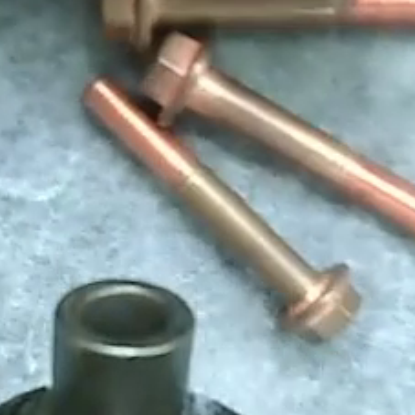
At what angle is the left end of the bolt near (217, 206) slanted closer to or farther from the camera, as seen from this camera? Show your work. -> Ends: left (89, 85); right (345, 327)
Axis, right to left (right, down, forward): [-0.72, -0.68, -0.11]
Result: Closer by 7°.
